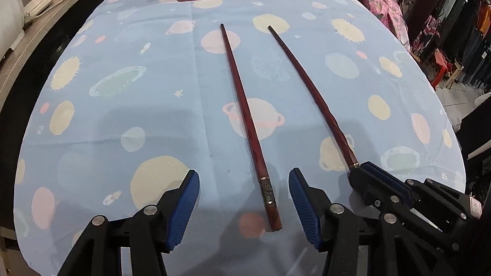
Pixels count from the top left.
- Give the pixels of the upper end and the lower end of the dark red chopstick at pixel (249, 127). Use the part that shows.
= (221, 24) and (277, 230)
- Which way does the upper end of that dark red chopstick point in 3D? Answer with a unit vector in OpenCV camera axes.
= x=-0.22, y=-0.89, z=0.41
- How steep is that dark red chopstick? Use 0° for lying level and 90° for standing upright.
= 0 deg
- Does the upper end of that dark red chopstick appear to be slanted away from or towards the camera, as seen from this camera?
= away
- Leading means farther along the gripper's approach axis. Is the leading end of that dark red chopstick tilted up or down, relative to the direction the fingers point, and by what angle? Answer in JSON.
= {"direction": "up", "degrees": 45}
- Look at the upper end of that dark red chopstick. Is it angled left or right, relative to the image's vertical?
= left
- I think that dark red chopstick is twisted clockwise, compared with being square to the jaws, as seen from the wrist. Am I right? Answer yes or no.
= no
